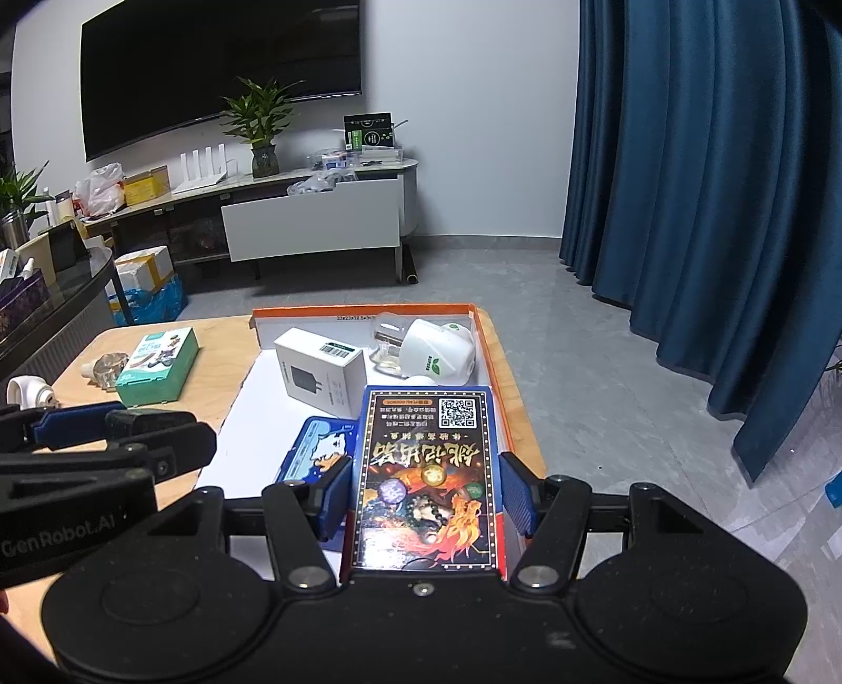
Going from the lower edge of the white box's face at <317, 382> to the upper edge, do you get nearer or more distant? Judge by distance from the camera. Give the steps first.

Normal (right, down, forward): x=-0.47, y=0.45, z=-0.76
Result: nearer

